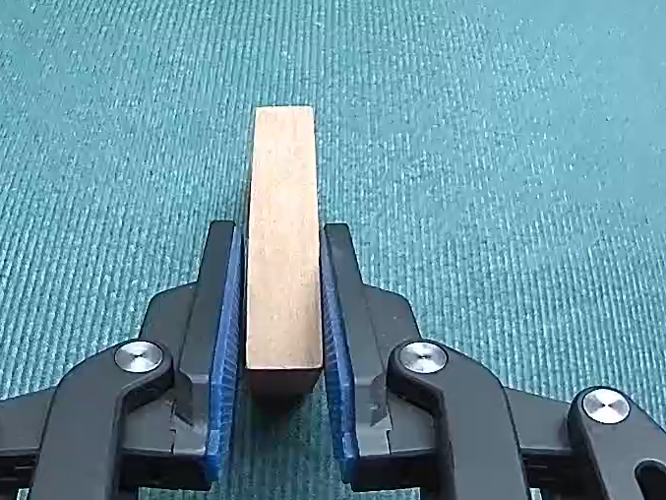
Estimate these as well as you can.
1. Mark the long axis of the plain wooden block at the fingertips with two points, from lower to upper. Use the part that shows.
column 283, row 400 and column 284, row 106
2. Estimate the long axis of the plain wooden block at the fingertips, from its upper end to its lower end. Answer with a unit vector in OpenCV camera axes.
[0.04, 0.92, -0.39]
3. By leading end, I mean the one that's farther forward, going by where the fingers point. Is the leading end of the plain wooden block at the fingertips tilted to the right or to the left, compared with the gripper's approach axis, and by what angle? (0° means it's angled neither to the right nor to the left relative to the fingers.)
right by 1 degree
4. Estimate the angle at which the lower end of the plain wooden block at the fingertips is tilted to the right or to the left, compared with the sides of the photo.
0 degrees
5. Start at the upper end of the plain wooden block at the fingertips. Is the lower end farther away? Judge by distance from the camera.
no
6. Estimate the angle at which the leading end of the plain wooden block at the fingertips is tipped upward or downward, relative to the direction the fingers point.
up by 36 degrees
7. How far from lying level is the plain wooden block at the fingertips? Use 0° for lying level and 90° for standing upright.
1 degree
